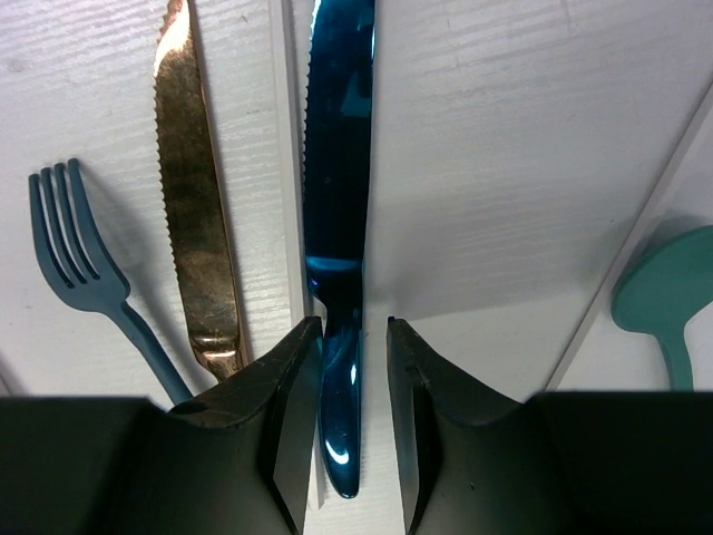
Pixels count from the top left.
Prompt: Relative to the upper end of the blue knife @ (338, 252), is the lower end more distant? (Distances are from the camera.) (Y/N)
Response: Y

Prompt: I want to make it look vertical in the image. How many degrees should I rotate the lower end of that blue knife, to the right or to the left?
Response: turn it left by 1 degree

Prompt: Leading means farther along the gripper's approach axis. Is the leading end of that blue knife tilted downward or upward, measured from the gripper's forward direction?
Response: up

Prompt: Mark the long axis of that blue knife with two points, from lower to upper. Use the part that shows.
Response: (342, 497) and (334, 0)

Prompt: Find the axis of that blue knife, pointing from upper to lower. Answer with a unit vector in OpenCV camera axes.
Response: (0.00, 0.92, 0.40)

